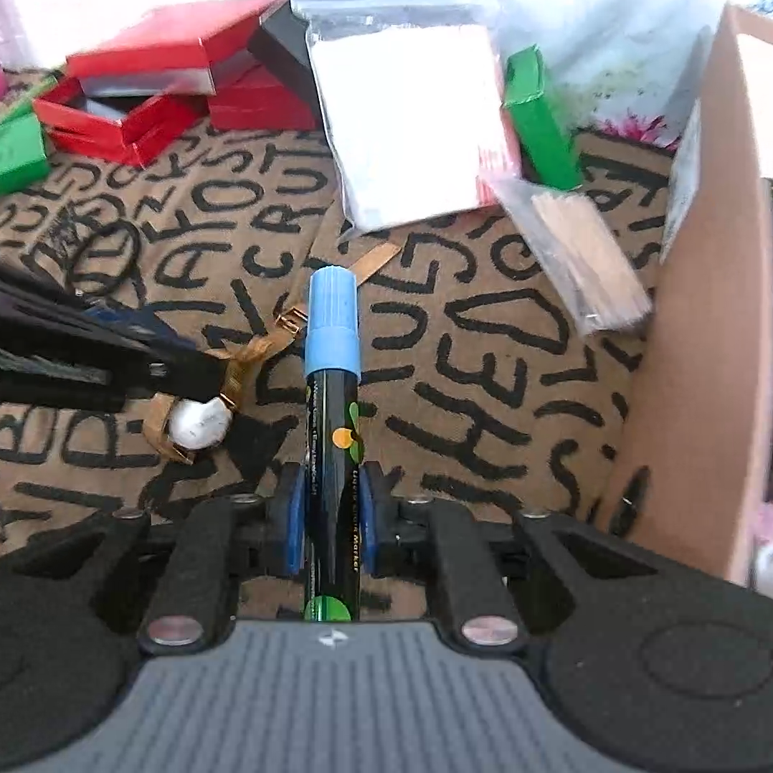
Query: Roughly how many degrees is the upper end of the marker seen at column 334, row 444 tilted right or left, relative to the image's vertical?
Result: right by 1°
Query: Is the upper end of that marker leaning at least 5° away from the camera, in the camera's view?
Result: yes
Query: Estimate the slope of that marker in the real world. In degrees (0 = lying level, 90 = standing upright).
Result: 3°
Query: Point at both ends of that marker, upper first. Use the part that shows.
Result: column 336, row 266 and column 333, row 620
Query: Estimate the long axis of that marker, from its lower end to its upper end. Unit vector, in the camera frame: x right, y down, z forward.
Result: x=-0.04, y=-0.87, z=0.48
